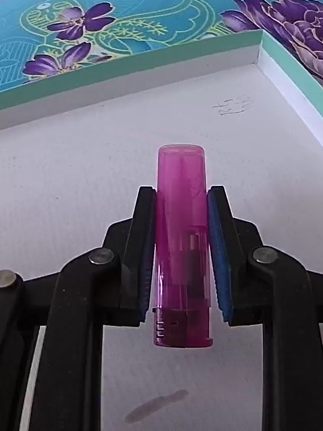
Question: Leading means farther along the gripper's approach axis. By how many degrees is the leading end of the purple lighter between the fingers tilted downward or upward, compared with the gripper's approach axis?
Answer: 42 degrees upward.

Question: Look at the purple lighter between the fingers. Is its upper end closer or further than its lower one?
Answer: Further.

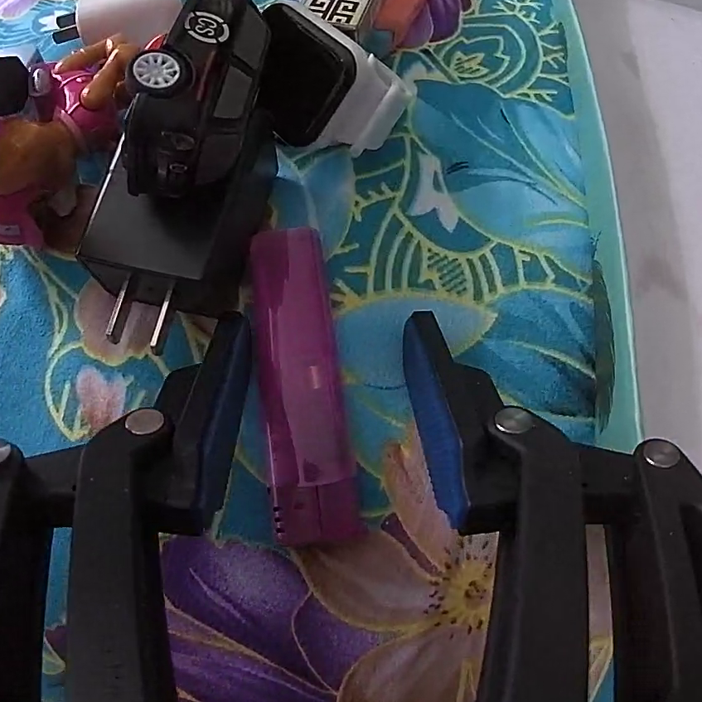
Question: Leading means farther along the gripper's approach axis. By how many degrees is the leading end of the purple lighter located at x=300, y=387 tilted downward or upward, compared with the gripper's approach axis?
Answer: 41 degrees upward.

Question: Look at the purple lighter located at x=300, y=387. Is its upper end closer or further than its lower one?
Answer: Further.

